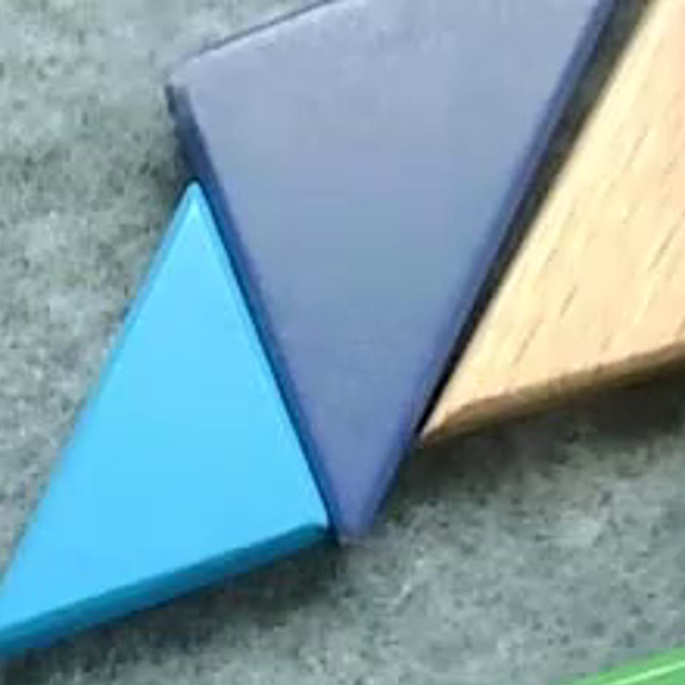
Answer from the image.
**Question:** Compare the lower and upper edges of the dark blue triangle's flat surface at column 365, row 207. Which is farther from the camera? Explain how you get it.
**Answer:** Normal (right, down, forward): x=0.07, y=-0.31, z=-0.95
Result: The upper edge.

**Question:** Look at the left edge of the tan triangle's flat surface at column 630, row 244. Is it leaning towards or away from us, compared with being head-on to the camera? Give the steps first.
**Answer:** Normal (right, down, forward): x=0.09, y=-0.31, z=-0.94
Result: Towards us.

